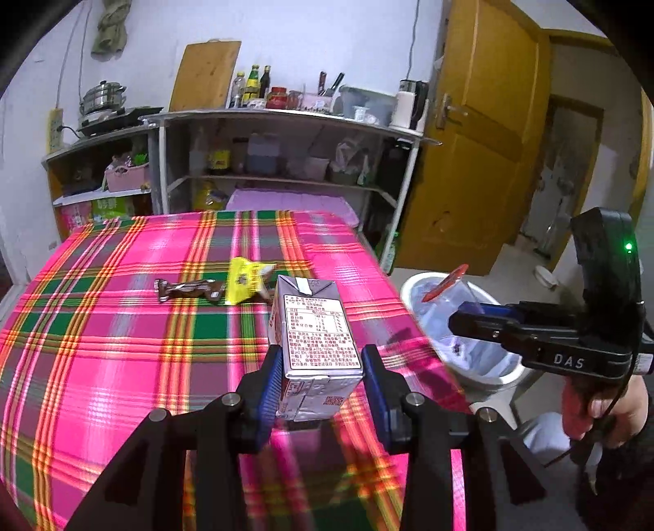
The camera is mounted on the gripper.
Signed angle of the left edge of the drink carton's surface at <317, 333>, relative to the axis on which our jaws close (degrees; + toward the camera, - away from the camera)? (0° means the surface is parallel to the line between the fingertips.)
14
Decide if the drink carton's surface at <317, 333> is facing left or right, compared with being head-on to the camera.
Right
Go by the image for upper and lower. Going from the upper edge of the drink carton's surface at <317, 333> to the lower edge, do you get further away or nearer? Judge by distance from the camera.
Nearer
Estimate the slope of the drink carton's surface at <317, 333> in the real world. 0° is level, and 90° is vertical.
6 degrees
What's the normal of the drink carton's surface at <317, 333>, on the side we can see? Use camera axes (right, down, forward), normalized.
(0.25, -0.81, -0.53)
